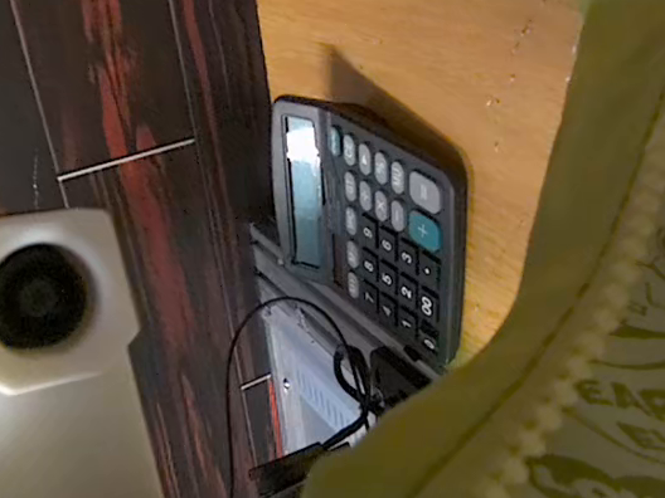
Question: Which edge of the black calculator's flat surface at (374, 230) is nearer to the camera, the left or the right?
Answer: the right edge

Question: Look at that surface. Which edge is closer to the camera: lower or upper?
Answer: the upper edge

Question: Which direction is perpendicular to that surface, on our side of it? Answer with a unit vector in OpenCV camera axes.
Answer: (-0.78, 0.35, -0.52)

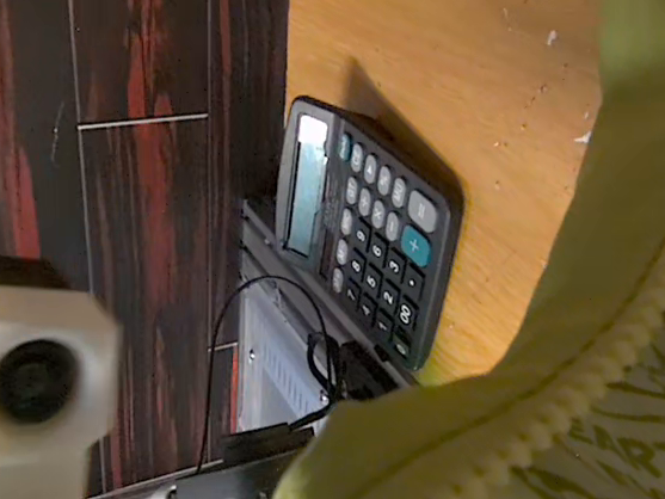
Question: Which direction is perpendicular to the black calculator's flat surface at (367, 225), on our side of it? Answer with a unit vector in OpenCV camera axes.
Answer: (-0.81, 0.23, -0.54)

